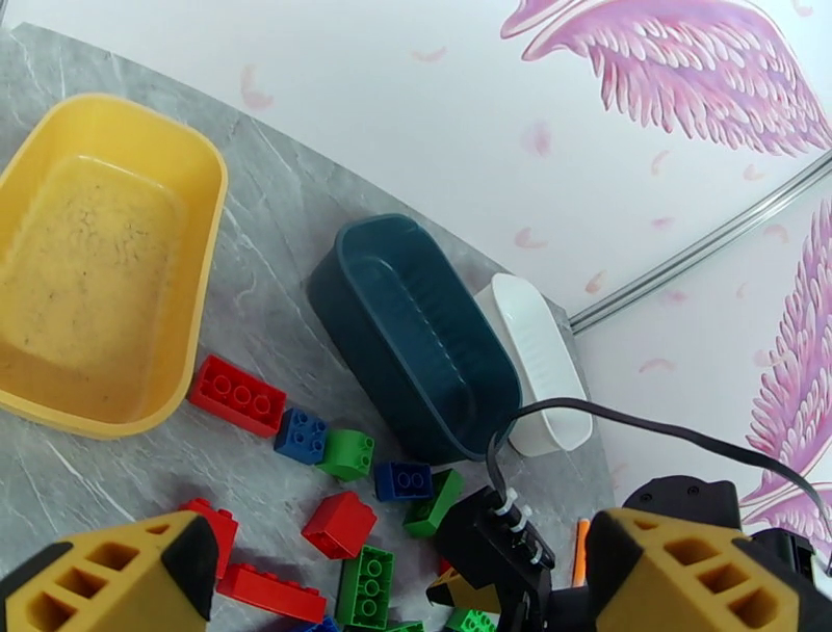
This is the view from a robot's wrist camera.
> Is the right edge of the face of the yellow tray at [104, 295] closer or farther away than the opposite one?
farther away
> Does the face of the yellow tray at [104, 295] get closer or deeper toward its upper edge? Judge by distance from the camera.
deeper
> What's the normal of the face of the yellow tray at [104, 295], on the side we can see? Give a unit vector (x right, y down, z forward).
[0.69, -0.45, -0.56]
